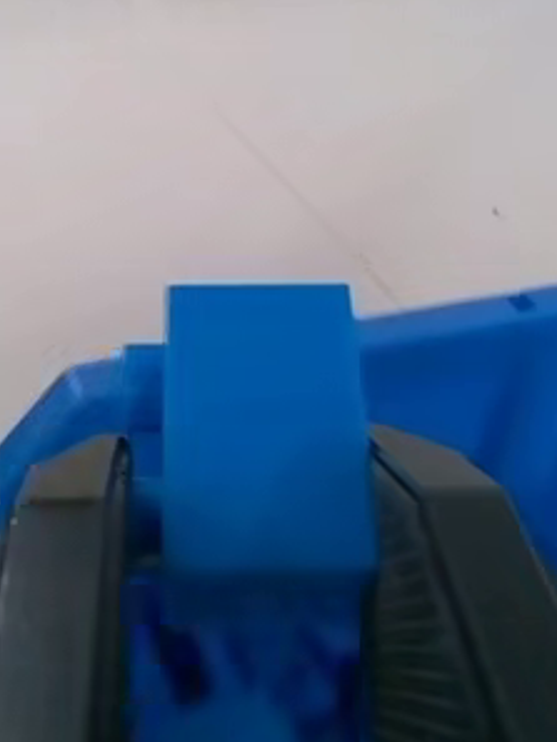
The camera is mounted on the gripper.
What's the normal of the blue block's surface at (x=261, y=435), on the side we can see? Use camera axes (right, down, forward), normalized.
[0.05, -0.52, -0.85]
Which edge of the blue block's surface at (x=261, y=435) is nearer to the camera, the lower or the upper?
the lower edge
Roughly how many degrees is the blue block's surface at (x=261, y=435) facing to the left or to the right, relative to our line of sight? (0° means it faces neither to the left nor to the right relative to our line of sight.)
2° to the right
